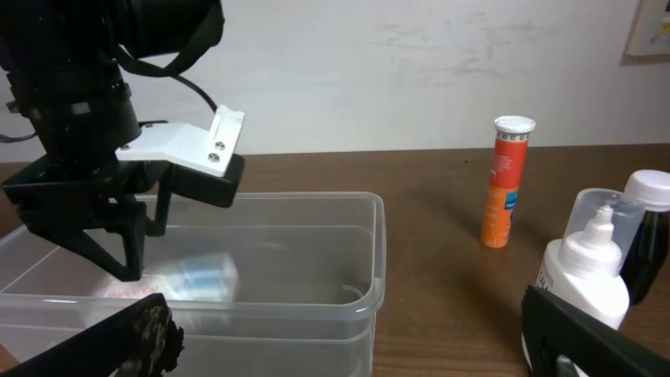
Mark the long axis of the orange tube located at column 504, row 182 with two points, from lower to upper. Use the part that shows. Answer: column 493, row 247 and column 516, row 116
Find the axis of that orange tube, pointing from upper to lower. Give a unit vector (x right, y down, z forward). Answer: (0.11, 0.84, 0.53)
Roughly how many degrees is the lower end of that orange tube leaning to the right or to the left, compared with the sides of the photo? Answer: left by 10°
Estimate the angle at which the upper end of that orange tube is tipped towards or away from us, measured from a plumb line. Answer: towards by 4°
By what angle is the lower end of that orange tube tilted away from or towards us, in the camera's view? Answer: away by 32°
